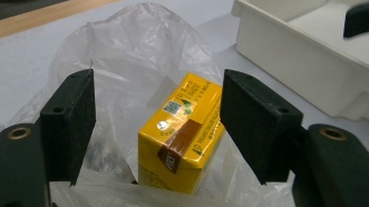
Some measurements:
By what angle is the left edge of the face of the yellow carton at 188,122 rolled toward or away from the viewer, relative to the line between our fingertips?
0°
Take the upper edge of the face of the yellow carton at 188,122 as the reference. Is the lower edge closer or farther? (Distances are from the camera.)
Closer
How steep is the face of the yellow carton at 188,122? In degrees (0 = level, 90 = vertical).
2°
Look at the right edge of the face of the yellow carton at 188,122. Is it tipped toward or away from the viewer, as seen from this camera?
Away from the viewer
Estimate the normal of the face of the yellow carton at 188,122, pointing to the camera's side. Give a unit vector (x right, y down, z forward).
[0.16, -0.61, -0.78]
